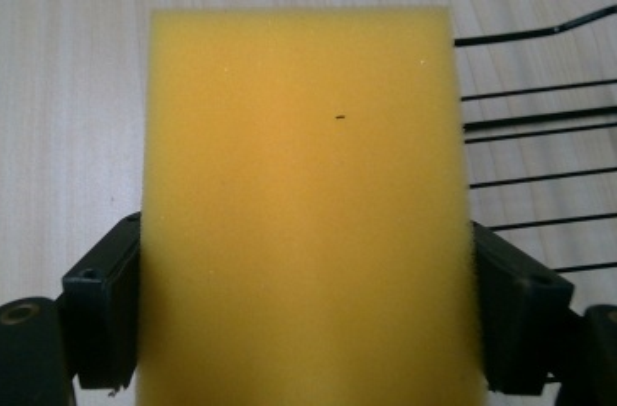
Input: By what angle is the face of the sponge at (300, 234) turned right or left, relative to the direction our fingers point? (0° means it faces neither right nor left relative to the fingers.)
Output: 0 degrees
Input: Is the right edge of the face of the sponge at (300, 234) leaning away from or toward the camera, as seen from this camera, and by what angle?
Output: away by 7 degrees
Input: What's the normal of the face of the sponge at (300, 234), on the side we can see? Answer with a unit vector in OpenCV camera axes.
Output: [0.14, -0.07, -0.99]
